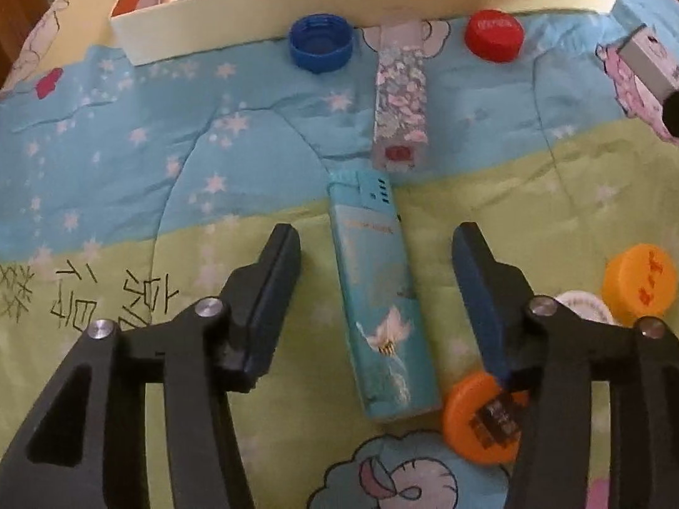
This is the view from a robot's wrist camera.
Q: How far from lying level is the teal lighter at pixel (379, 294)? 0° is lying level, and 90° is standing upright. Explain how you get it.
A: Ends: upper (356, 168); lower (403, 418)
Axis, lower to upper (right, down, forward): x=-0.13, y=-0.94, z=0.33
Up: x=-0.06, y=-0.32, z=-0.95
Result: 0°
